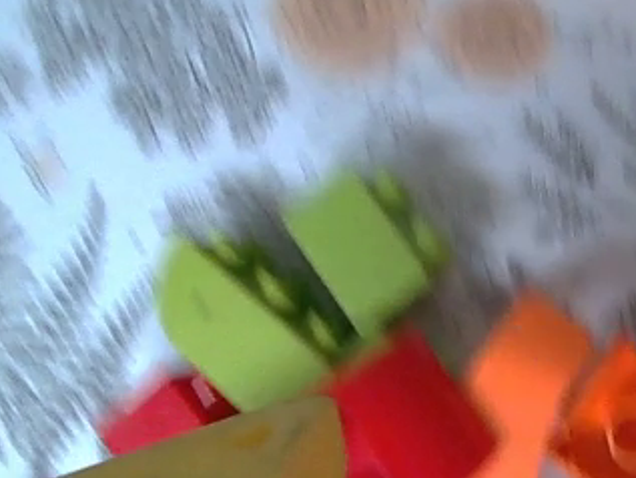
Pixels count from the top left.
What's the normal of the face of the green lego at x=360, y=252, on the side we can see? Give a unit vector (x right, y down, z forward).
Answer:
(-0.30, -0.06, -0.95)
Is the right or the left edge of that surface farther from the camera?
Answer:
Left
